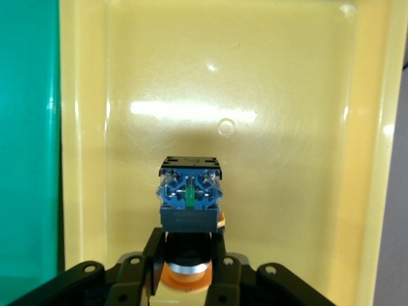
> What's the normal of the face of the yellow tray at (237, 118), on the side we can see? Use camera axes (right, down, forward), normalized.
(0.00, 0.10, -1.00)
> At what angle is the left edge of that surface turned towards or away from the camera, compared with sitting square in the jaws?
0 degrees
